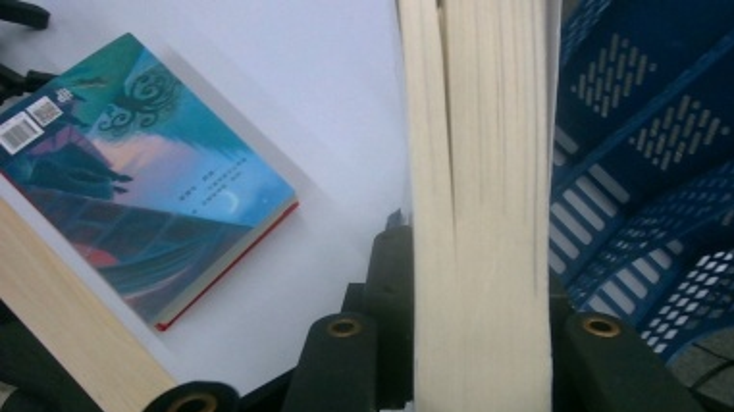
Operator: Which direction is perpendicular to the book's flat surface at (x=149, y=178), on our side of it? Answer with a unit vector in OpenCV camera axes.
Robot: (0.00, -0.29, -0.96)
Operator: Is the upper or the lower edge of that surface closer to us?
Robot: Lower.
